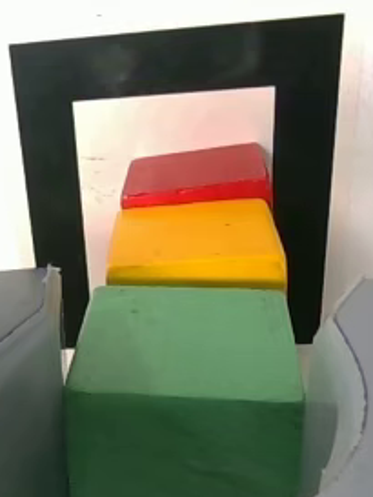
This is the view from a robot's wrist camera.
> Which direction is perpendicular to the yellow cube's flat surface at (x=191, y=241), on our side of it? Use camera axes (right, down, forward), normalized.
x=-0.05, y=-0.91, z=-0.42
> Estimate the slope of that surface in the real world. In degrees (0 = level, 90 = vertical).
87°.
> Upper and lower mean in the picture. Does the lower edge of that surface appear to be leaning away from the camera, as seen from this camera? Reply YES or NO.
NO
